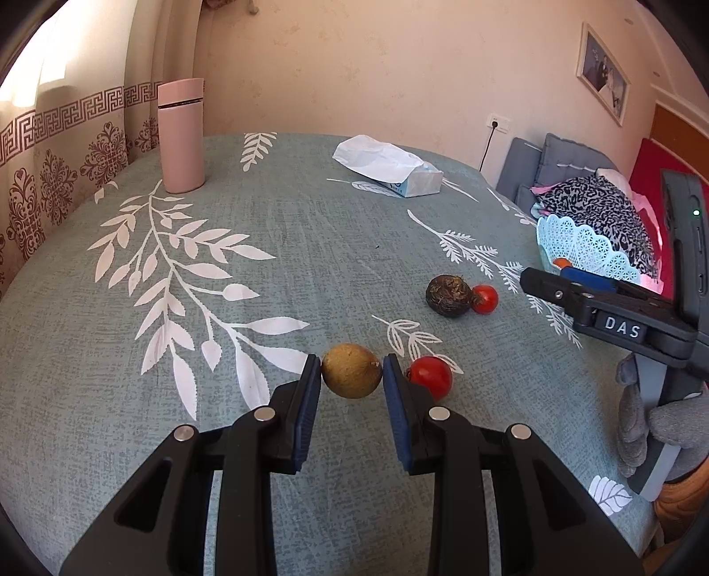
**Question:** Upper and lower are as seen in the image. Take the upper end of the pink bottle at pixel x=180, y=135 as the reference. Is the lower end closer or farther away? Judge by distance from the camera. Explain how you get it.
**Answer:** Ends: lower x=184, y=192; upper x=182, y=79
Axis, upper to lower (right, down, forward): (-0.20, 0.72, 0.66)
Result: Farther away

